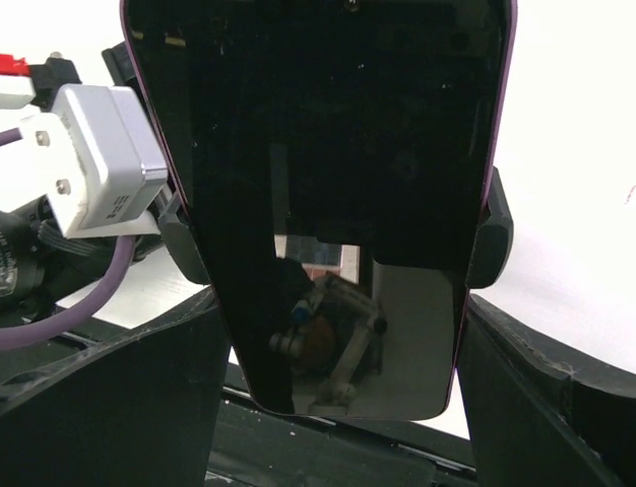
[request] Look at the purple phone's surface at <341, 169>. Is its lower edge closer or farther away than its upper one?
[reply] farther away
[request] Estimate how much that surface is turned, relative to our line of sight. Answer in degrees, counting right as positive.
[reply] -5
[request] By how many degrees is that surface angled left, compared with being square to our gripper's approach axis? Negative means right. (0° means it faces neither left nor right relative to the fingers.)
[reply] 3
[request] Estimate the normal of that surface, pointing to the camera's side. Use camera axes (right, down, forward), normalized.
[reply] (-0.12, 0.65, -0.75)
